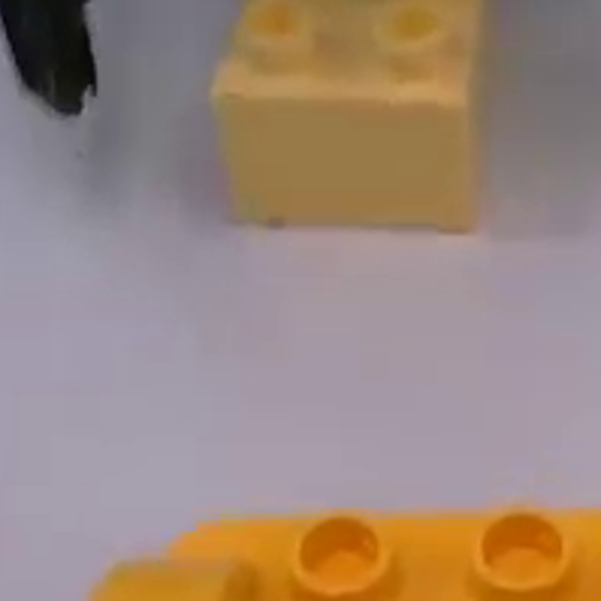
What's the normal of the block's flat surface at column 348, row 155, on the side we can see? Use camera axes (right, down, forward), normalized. x=-0.18, y=0.64, z=-0.75
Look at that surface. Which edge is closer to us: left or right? Right
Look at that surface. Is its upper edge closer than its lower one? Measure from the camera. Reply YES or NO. YES
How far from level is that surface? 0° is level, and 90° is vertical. 88 degrees
